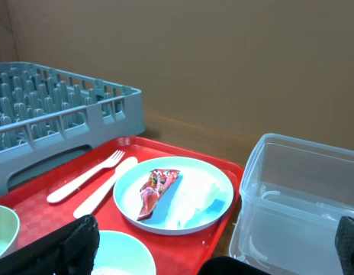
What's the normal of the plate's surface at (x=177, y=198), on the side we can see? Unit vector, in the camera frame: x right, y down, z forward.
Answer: (0.03, -0.90, -0.44)
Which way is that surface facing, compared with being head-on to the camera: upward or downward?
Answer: Up
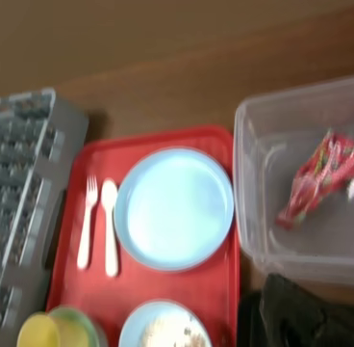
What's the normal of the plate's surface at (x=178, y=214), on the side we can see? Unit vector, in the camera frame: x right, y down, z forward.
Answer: (-0.35, -0.34, -0.87)
